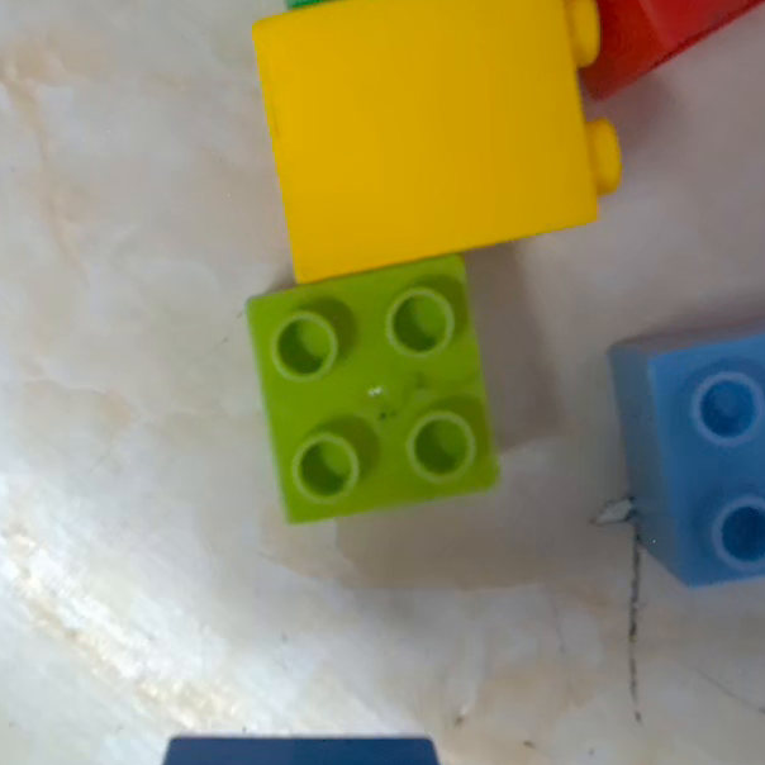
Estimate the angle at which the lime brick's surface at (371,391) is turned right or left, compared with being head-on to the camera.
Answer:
right by 2°
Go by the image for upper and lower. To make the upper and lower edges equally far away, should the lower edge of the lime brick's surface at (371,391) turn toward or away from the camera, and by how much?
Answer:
turn it toward the camera by 7°
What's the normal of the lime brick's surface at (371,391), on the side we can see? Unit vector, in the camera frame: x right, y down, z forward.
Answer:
x=0.04, y=0.12, z=-0.99
